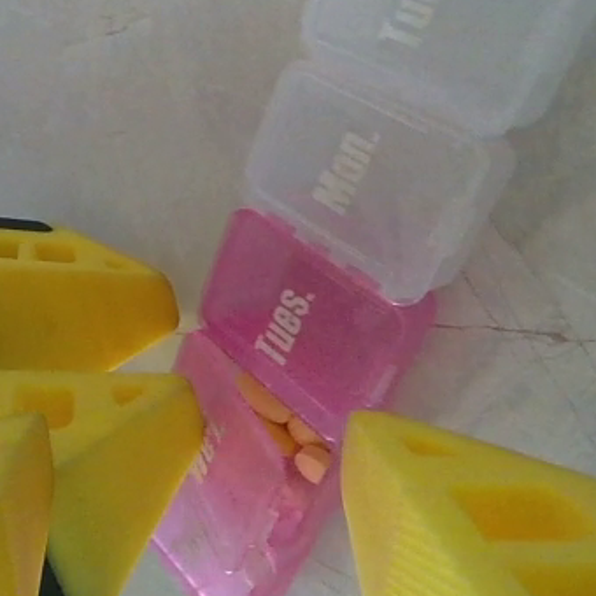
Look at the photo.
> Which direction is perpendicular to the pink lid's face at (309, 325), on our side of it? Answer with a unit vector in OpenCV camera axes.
x=-0.59, y=0.15, z=-0.79
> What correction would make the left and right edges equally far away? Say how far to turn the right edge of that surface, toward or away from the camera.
turn it away from the camera by 36 deg
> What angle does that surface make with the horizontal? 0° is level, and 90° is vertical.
2 deg
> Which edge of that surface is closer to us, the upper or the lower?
upper
